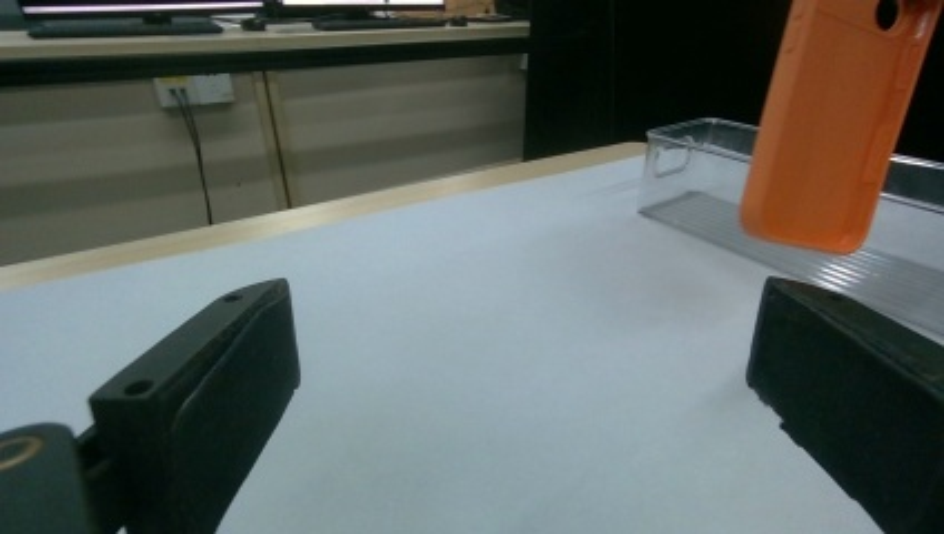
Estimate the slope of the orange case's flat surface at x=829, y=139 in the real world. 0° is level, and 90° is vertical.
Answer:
69 degrees
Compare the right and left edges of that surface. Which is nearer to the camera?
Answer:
The left edge
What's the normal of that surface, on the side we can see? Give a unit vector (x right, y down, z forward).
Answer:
x=0.20, y=0.14, z=-0.97
